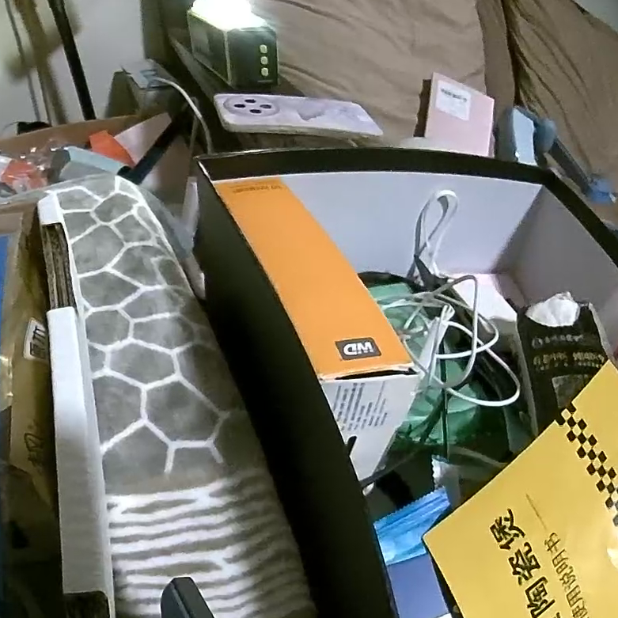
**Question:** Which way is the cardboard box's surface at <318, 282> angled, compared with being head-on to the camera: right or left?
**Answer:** Right.

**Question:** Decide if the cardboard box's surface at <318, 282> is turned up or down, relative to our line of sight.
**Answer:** Up.

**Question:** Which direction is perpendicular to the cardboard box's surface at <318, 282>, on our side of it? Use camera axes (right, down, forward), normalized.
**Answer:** (0.12, -0.77, -0.63)

